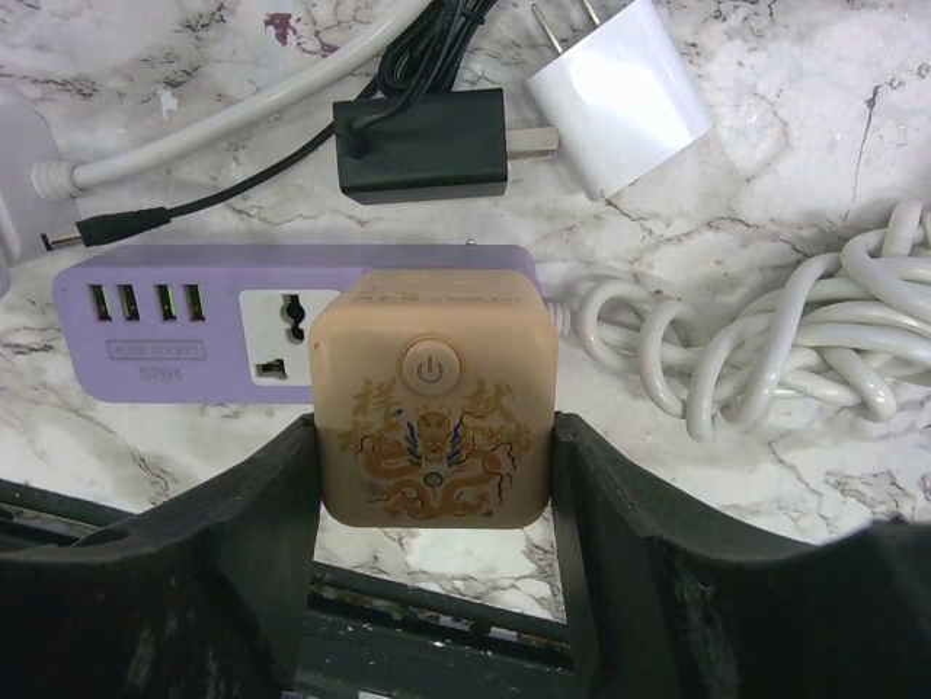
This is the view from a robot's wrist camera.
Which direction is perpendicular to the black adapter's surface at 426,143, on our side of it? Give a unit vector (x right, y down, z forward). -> [-0.02, 0.20, -0.98]
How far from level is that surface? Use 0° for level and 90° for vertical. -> 11°.
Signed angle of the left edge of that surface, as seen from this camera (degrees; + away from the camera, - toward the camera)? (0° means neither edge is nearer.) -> 5
